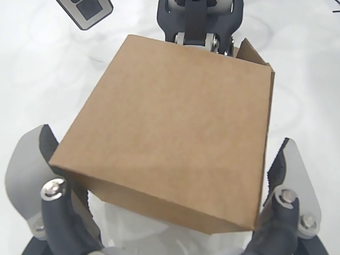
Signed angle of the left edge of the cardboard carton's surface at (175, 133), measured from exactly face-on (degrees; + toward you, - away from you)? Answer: 1
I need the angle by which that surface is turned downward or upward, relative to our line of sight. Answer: 29° up
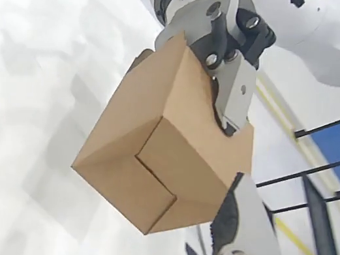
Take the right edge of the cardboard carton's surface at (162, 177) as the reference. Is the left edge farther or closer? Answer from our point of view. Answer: farther
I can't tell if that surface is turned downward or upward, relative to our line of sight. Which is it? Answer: down
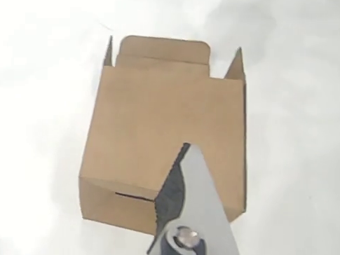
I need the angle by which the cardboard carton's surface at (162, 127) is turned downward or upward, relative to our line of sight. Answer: 30° up
